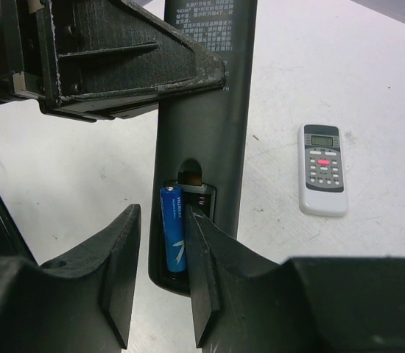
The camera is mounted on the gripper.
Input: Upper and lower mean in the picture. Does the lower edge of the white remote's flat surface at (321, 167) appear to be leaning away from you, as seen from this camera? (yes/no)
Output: No
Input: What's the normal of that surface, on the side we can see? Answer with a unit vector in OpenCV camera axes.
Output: (-0.05, -0.47, -0.88)
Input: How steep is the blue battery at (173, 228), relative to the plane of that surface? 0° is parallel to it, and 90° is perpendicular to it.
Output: 39 degrees
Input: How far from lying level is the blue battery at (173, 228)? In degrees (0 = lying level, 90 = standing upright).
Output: 39 degrees
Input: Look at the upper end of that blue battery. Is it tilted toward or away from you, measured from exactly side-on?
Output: Toward
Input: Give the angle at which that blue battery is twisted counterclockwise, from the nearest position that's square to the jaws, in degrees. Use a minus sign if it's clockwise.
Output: 6
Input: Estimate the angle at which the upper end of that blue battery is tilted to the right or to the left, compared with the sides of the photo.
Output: Left by 4 degrees
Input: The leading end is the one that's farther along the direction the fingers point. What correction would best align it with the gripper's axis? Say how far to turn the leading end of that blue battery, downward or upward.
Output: Turn it down by 51 degrees
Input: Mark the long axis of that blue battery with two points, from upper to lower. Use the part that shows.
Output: (170, 186) and (176, 272)
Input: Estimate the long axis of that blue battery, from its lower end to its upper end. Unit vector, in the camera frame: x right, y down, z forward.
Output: (-0.05, -0.98, -0.19)
